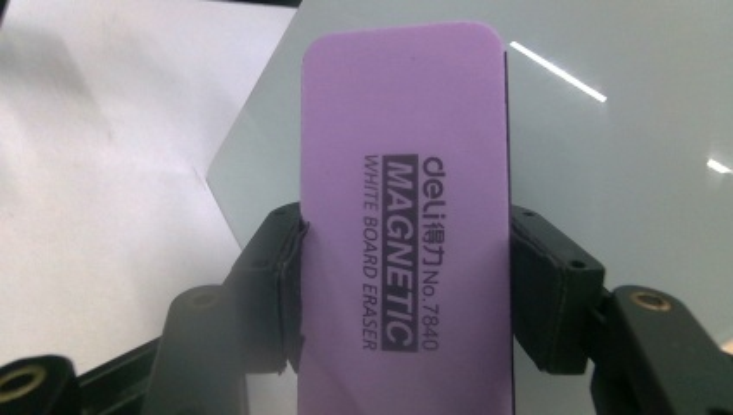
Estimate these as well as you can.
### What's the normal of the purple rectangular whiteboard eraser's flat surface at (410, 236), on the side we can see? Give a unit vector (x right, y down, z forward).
[-0.18, -0.04, -0.98]

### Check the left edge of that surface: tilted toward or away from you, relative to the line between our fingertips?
Away.

